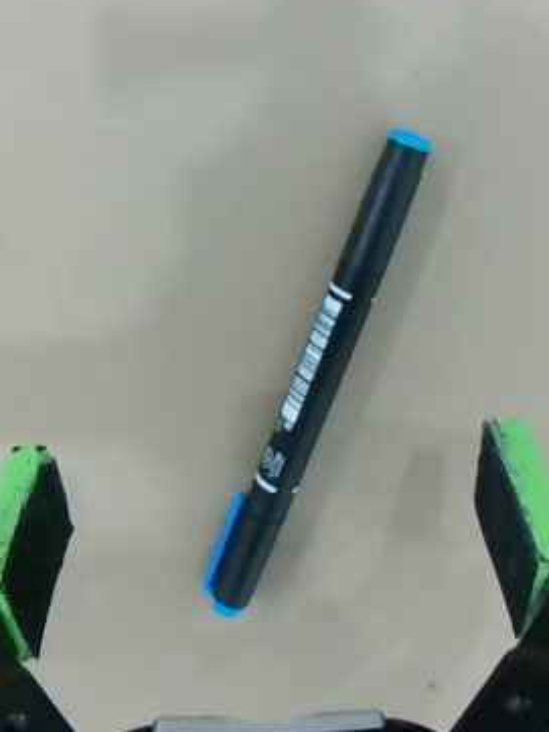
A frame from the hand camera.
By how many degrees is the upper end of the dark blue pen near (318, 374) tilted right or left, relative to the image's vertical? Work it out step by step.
Ends: upper (412, 133); lower (217, 612)
Result: right by 22°

